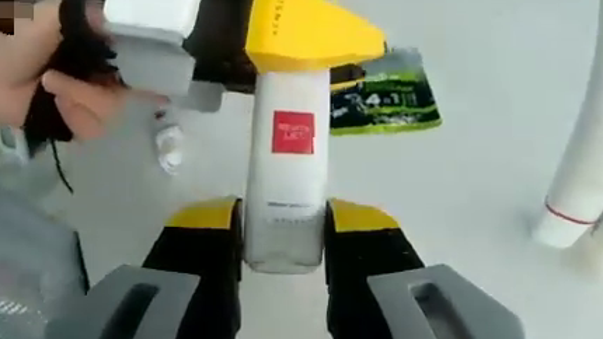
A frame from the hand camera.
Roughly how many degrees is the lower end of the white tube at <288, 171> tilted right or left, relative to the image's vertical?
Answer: Left by 4 degrees.
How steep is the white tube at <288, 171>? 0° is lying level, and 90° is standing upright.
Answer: 46 degrees.
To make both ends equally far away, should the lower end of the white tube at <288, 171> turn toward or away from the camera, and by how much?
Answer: Turn it toward the camera by 7 degrees.
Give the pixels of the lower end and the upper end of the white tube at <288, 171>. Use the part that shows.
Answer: <281, 273> and <294, 68>
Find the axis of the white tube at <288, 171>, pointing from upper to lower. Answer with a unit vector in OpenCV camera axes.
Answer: (-0.06, 0.99, 0.09)
